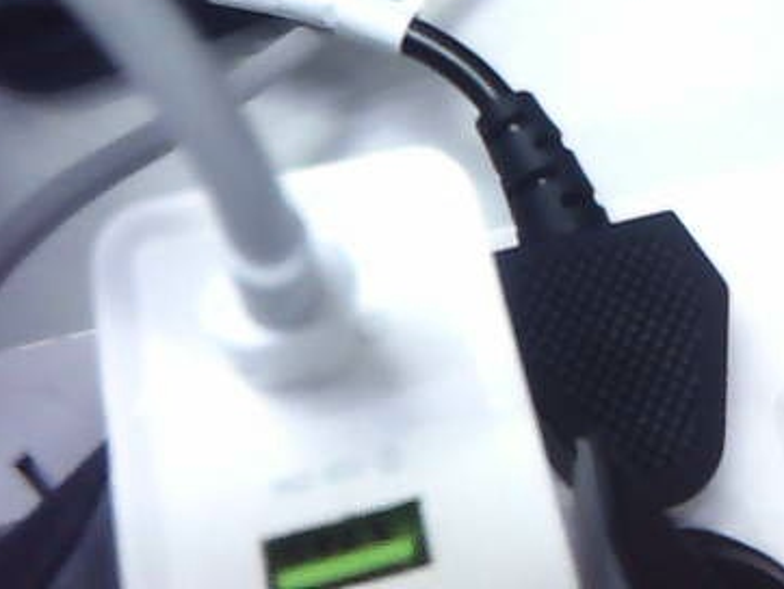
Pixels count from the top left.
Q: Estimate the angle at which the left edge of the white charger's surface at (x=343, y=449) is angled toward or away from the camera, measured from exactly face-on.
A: 2 deg away from the camera
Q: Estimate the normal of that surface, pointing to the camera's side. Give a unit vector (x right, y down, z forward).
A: x=0.00, y=-0.19, z=-0.98
